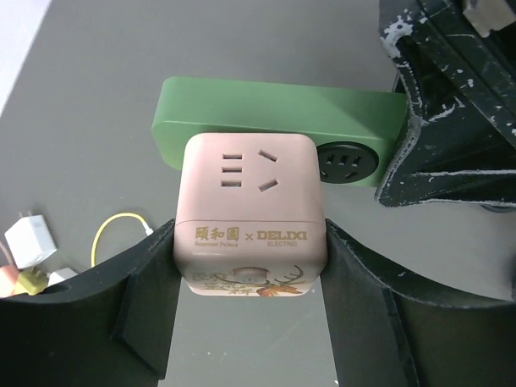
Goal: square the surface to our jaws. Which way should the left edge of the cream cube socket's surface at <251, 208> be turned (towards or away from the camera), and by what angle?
turn it away from the camera by 2°

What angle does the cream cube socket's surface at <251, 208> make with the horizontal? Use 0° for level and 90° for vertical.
41°

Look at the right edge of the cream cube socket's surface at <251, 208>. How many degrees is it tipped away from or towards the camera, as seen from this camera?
away from the camera by 1°

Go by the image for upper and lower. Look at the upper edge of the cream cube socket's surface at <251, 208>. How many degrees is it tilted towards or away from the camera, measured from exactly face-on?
away from the camera by 26°

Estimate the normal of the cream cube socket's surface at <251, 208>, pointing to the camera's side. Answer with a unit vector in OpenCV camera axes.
x=0.03, y=-0.48, z=-0.88

